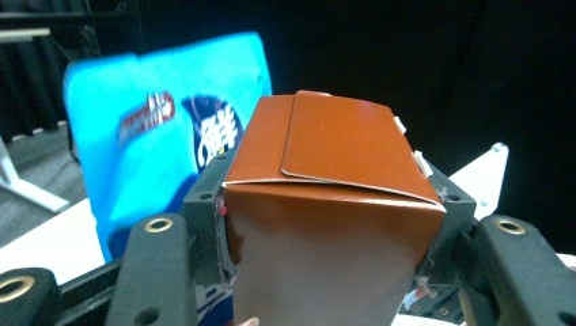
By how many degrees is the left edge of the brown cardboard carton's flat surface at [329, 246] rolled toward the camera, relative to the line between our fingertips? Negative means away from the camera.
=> -3
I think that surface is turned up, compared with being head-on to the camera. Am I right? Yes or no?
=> No.
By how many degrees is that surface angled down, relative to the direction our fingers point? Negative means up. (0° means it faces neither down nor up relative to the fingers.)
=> 12
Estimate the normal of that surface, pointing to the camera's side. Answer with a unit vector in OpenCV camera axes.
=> [-0.05, 0.48, -0.87]
